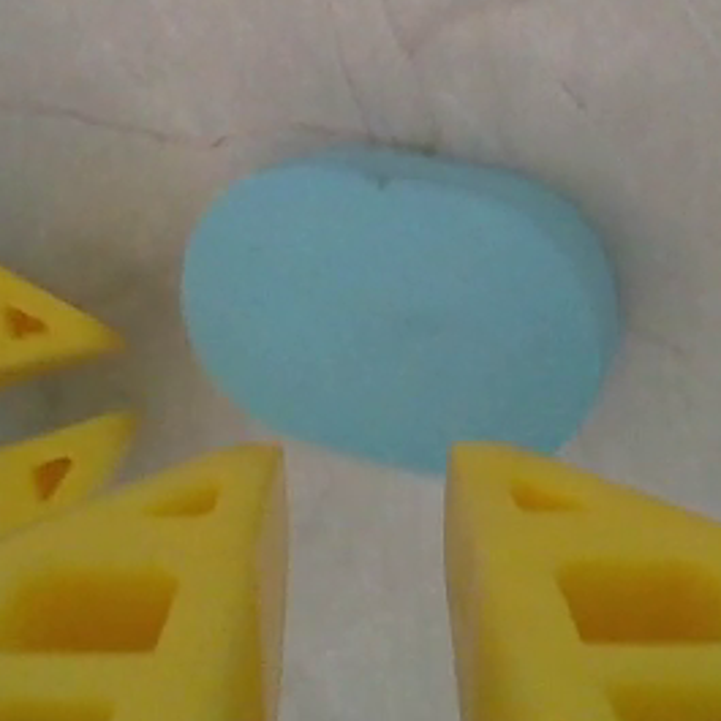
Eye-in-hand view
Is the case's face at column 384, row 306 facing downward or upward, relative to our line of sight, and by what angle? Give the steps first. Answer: Normal (right, down, forward): [-0.39, 0.33, -0.86]
Result: 18 deg down
